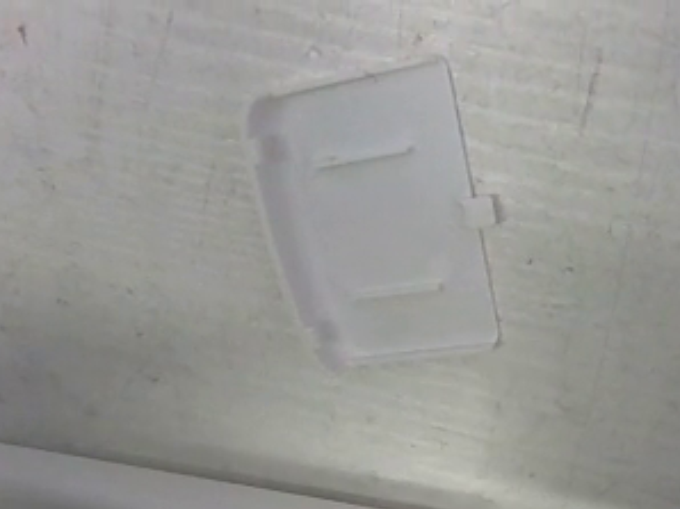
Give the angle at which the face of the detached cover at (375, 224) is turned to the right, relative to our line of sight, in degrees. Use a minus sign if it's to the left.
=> -21
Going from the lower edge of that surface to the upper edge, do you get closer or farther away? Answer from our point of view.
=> closer
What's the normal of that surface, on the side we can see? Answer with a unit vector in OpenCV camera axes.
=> [-0.37, 0.29, -0.88]
